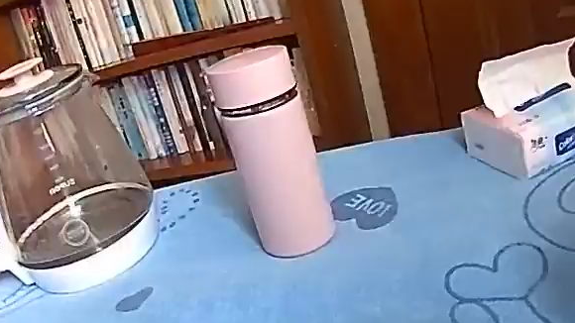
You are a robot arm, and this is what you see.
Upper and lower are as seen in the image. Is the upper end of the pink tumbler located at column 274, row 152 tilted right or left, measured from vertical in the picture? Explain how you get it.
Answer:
Ends: upper column 242, row 51; lower column 306, row 253
Result: Left
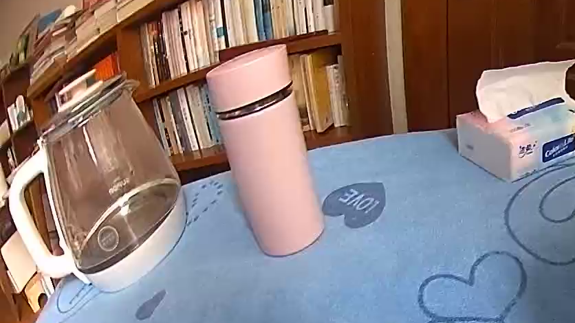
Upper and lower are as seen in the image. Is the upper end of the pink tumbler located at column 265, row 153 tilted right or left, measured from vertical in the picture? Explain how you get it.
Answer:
Ends: upper column 246, row 53; lower column 294, row 252
Result: Left
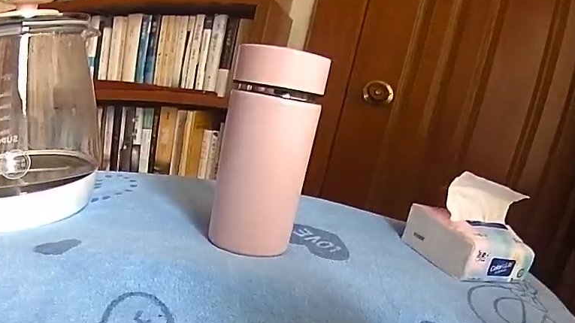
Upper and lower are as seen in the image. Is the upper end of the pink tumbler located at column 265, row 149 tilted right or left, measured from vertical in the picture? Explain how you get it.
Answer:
Ends: upper column 288, row 48; lower column 243, row 254
Result: Right
